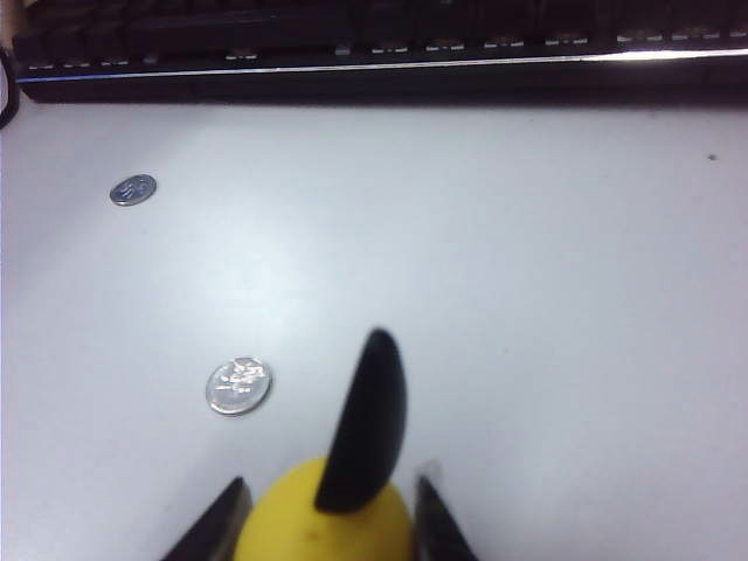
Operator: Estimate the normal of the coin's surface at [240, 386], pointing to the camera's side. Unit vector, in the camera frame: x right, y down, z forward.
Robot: [-0.14, -0.66, -0.74]
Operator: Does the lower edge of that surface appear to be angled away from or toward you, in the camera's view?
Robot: Toward.
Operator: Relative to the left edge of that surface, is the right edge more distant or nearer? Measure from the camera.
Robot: Nearer.
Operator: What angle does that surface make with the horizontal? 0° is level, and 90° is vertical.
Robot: 0 degrees.
